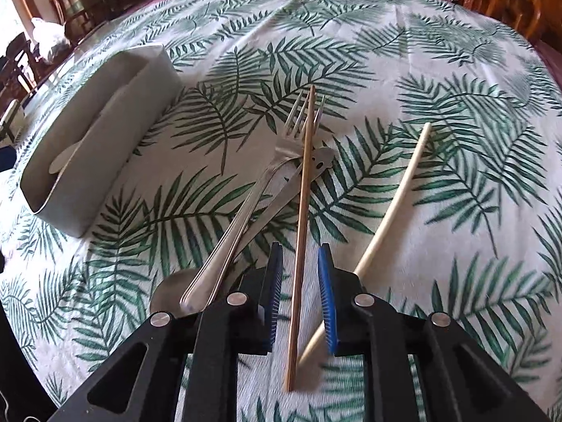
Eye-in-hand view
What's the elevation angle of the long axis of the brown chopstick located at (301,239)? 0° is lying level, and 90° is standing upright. 1 degree
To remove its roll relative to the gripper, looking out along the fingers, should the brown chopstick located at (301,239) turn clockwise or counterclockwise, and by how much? turn it counterclockwise by 6 degrees
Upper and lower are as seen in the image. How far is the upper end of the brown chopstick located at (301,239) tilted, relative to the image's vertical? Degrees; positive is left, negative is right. -4
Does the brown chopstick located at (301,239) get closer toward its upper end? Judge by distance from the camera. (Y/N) N
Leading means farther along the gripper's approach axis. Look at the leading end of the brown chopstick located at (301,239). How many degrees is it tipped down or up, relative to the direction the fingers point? up by 48 degrees
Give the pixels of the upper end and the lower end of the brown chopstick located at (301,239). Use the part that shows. (312,85) and (289,391)
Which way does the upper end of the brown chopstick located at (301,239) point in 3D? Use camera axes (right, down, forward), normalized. x=0.11, y=-0.92, z=0.37
